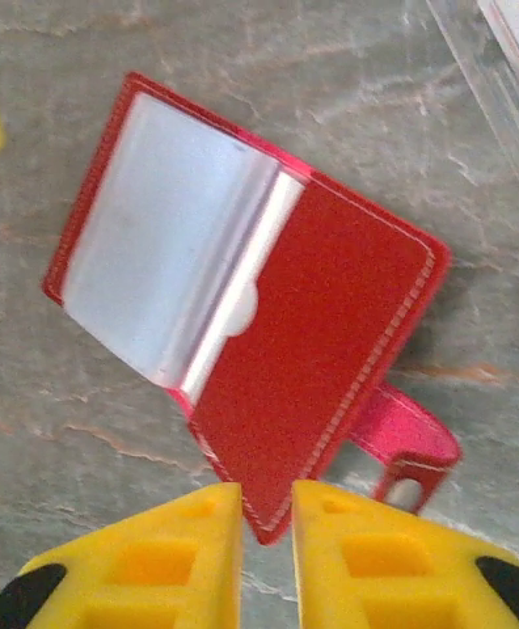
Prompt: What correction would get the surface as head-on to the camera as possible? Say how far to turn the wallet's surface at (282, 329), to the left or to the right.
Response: Turn it right by 37°.

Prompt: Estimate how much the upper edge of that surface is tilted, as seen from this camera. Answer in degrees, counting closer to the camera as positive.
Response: -2

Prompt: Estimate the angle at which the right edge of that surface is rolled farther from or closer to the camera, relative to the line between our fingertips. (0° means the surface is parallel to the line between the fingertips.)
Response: Closer by 39°.

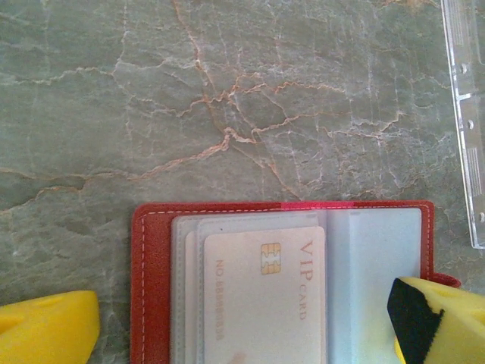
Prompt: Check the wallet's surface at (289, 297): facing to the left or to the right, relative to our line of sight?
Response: Right.

